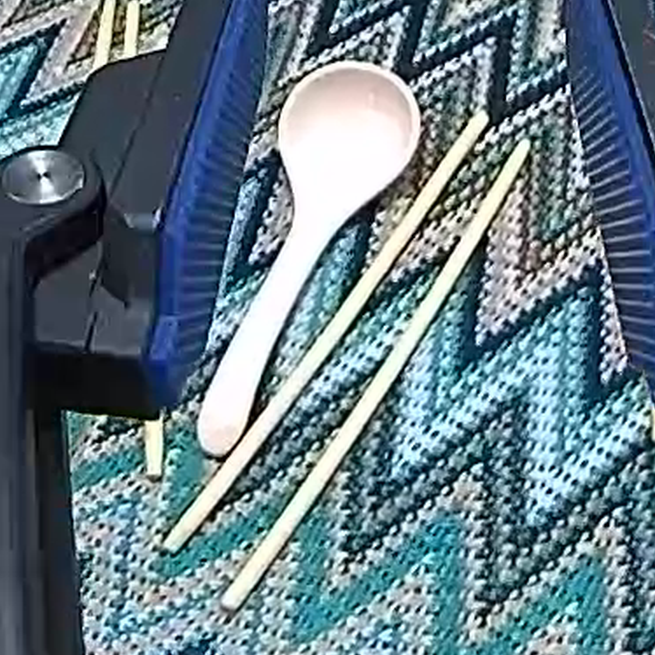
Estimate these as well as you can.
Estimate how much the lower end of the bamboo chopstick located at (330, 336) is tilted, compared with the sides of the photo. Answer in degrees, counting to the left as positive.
36
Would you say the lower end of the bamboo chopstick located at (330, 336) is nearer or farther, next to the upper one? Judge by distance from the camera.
Nearer
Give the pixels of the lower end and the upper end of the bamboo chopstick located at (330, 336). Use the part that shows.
(165, 550) and (486, 110)
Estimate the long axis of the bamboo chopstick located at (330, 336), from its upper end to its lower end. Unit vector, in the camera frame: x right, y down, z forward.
[-0.53, 0.78, -0.34]
